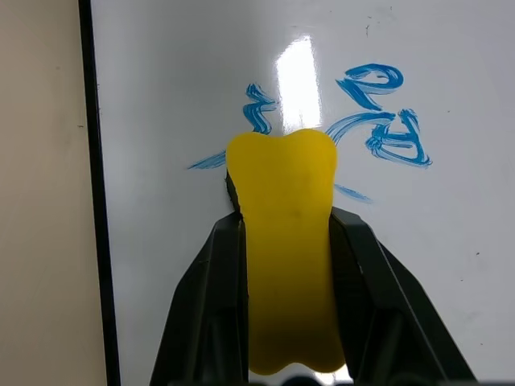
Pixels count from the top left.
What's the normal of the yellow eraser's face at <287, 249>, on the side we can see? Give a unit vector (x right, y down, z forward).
(0.00, -0.23, -0.97)
